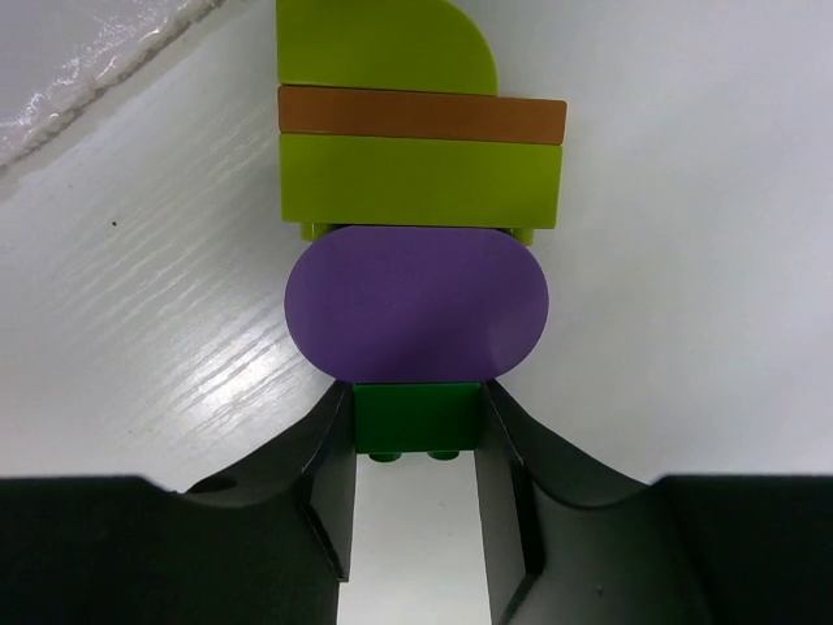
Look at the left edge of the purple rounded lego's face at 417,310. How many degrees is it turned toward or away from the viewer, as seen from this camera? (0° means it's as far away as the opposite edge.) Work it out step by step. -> Normal (right, down, forward): [0.05, 0.21, -0.98]
Result: Toward by 3 degrees.
